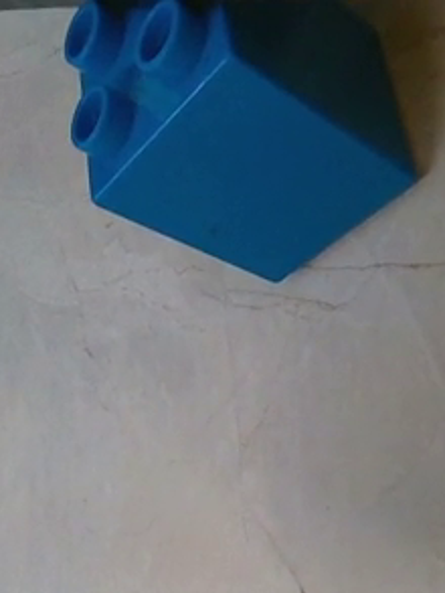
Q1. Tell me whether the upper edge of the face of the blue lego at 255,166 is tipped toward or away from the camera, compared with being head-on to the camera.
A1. Toward

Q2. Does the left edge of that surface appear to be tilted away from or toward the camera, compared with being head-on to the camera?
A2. Toward

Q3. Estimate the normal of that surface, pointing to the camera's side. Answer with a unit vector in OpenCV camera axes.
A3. [0.13, 0.83, -0.55]

